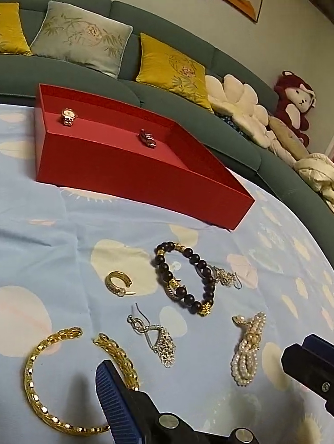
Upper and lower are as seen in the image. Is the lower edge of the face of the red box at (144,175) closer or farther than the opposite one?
Farther.
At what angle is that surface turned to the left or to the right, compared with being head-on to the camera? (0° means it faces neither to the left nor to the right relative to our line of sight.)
Right by 19 deg.
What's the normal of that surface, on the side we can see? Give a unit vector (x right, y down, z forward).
x=0.31, y=0.66, z=-0.69
